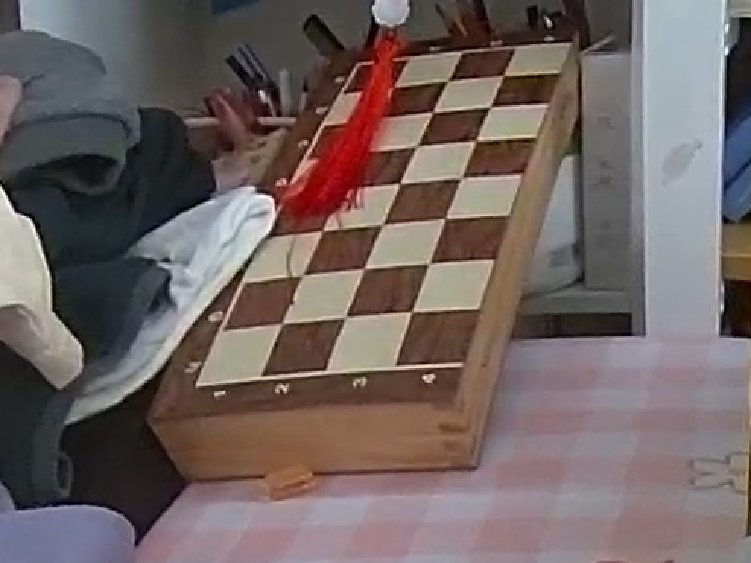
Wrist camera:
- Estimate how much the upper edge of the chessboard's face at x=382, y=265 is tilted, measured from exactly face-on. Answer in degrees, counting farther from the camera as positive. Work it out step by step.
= Normal (right, down, forward): (-0.27, -0.73, -0.63)
Result: 50
